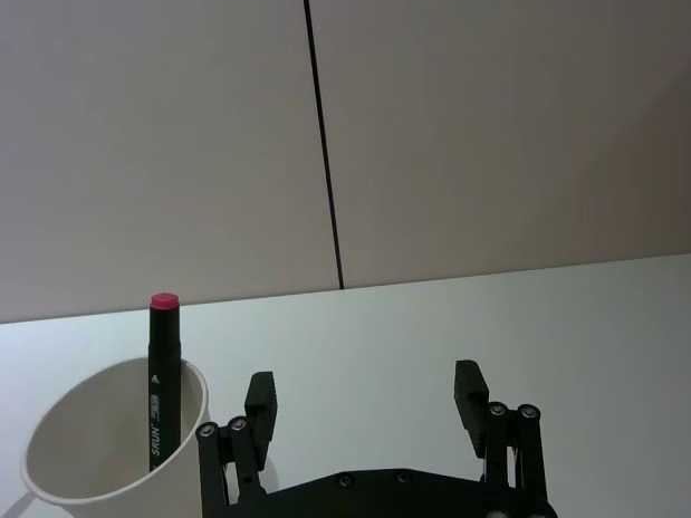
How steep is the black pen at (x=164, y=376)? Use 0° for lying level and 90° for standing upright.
69 deg

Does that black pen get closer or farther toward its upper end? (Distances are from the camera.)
closer

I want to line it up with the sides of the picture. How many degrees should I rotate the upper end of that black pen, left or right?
0 deg

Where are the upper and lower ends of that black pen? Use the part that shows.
(x=164, y=292) and (x=164, y=468)

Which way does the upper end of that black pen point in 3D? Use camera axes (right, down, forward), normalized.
x=0.14, y=-0.93, z=-0.33

